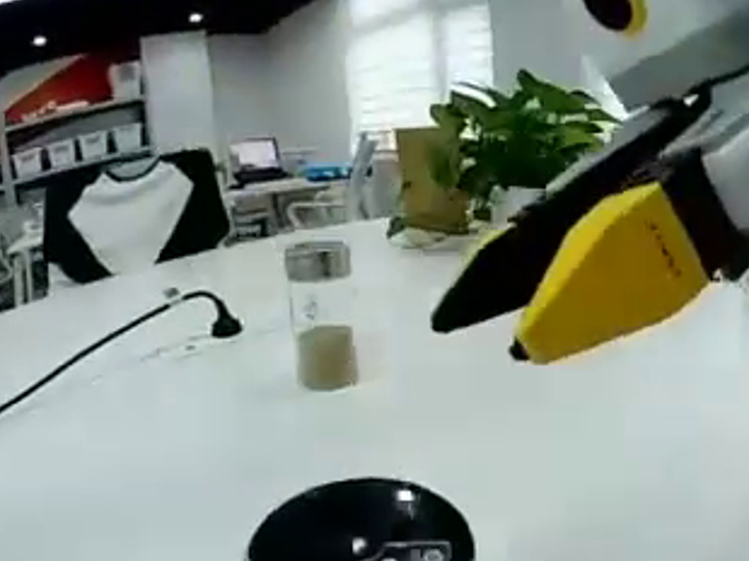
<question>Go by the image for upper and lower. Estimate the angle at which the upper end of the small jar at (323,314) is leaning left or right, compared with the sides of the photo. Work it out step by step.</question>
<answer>Ends: upper (318,239); lower (328,390)
Result: left by 4 degrees</answer>
